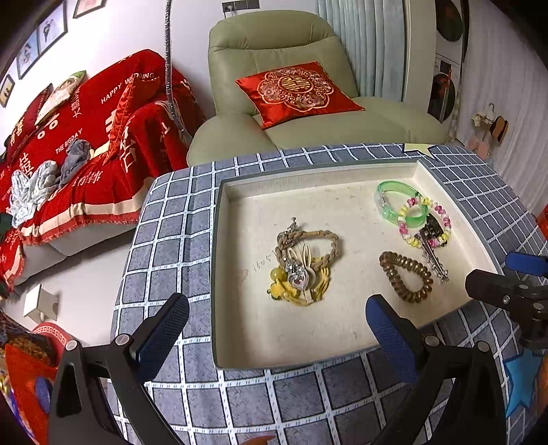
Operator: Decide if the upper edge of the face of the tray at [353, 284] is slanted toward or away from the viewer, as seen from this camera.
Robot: away
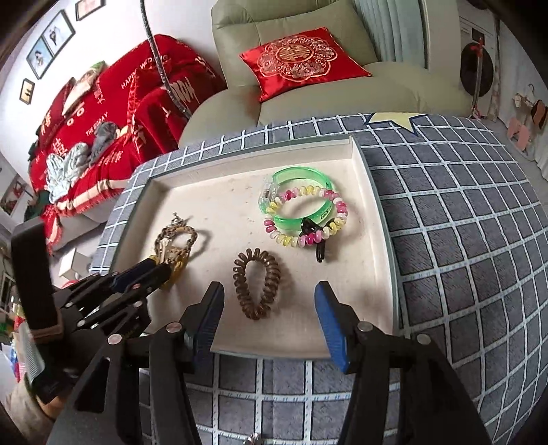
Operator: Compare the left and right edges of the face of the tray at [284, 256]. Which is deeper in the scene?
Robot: the left edge
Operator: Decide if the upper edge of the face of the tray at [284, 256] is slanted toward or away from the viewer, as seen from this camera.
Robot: away
